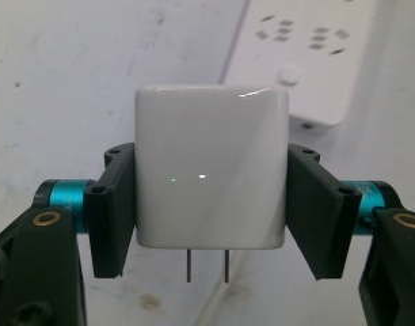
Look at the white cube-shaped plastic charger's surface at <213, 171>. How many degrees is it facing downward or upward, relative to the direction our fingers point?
Upward by 12 degrees.
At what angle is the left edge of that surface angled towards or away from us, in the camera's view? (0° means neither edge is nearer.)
Towards us by 2 degrees.
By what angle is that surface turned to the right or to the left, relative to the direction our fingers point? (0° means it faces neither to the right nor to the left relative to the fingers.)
To the left by 4 degrees.
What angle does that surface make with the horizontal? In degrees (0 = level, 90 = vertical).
15 degrees.
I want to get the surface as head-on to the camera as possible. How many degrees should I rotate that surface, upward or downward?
Turn it upward by 7 degrees.
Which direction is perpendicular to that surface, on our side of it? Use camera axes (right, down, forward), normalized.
x=0.01, y=0.10, z=-1.00
